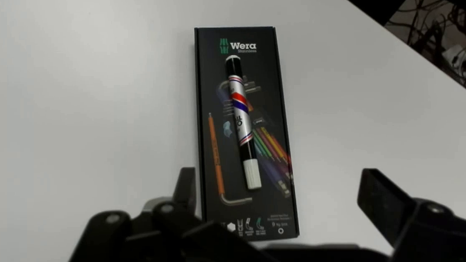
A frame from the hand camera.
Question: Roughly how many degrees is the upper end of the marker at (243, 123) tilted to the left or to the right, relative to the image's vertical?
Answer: left by 9 degrees

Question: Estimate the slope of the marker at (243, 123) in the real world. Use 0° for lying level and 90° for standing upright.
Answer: 1 degree

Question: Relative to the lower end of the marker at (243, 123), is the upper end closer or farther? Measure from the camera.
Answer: farther

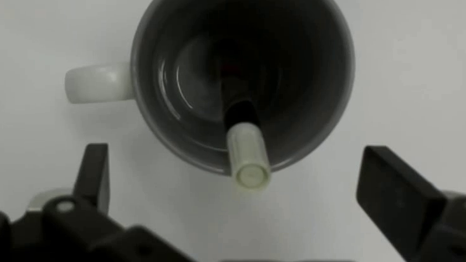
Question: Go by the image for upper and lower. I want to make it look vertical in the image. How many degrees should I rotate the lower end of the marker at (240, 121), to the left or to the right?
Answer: turn it left by 11 degrees

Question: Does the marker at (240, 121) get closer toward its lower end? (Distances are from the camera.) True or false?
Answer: true

